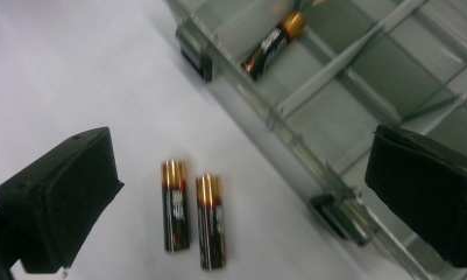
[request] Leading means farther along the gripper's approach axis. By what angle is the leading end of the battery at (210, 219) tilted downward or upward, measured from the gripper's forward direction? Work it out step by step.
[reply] Ends: upper (206, 174); lower (214, 269)
Axis, lower to upper (right, down, forward): x=-0.09, y=-0.98, z=0.15
Fingers: x=-0.05, y=-0.31, z=0.95
Result: 63 degrees up
